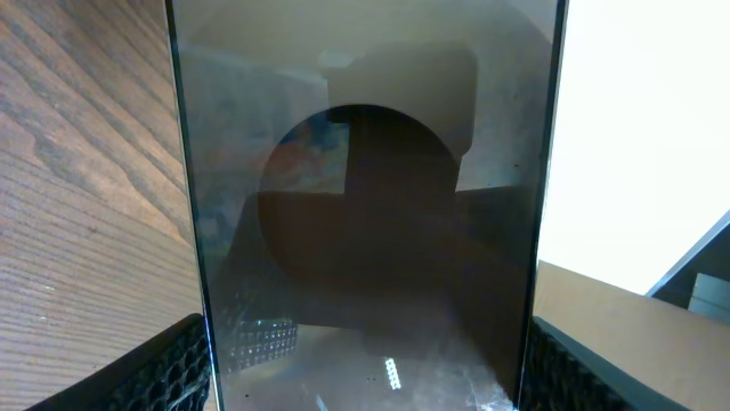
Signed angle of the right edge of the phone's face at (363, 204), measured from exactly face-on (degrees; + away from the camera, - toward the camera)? -2
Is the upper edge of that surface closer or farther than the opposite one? closer
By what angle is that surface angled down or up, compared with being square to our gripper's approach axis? 11° up
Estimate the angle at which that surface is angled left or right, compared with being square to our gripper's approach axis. 1° left
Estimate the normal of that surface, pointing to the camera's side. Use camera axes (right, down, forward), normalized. (-0.03, 0.26, -0.97)
